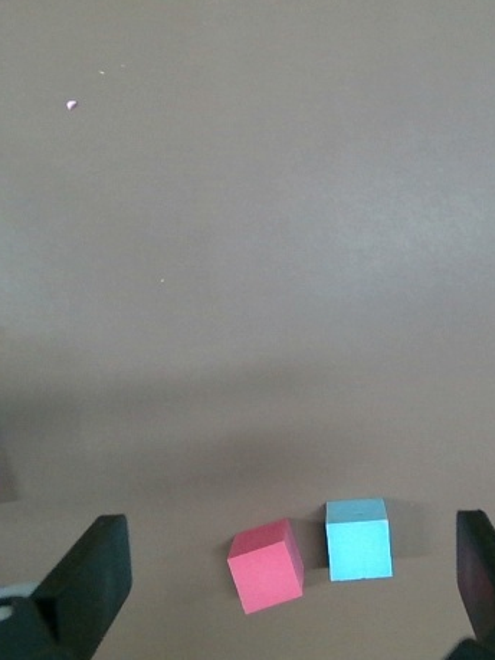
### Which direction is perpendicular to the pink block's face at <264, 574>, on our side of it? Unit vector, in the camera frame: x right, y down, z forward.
(-0.12, 0.06, -0.99)

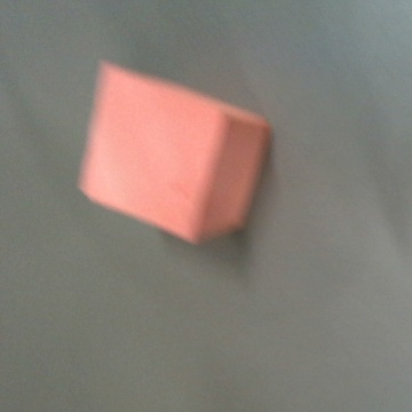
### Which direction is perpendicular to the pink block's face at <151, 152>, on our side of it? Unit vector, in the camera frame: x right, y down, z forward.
(-0.44, 0.09, -0.89)

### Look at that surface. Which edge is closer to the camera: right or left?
right

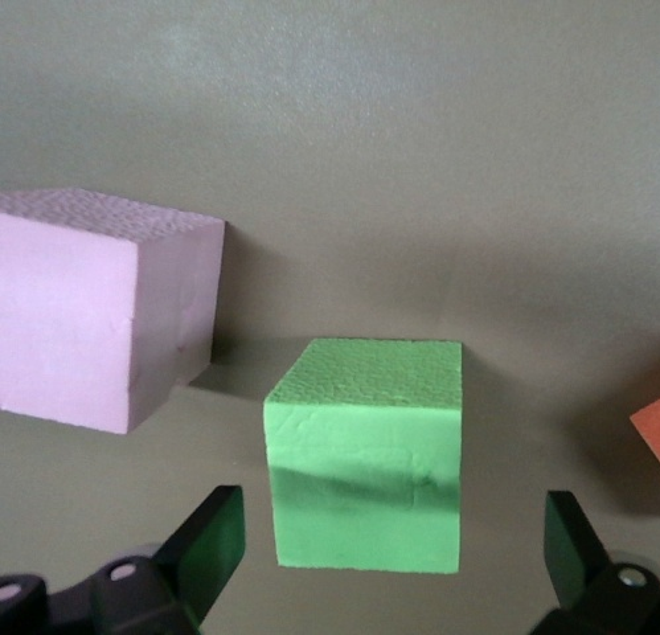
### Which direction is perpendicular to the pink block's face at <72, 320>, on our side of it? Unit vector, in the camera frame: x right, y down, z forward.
(-0.19, 0.27, -0.94)

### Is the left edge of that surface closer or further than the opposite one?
further

